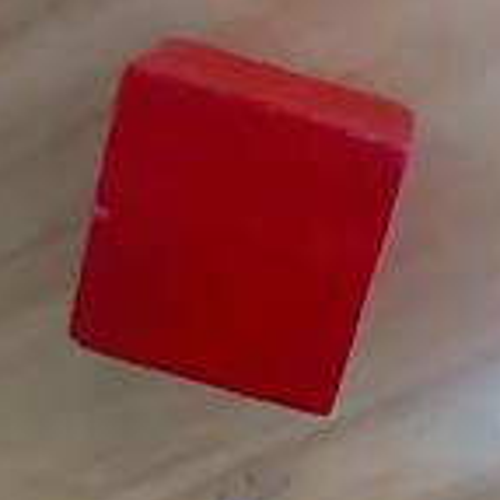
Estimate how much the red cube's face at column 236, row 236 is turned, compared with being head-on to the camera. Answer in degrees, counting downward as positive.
11

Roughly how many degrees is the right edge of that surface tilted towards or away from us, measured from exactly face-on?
Towards by 7 degrees.

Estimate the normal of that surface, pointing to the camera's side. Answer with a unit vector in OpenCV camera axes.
(-0.11, 0.21, -0.97)

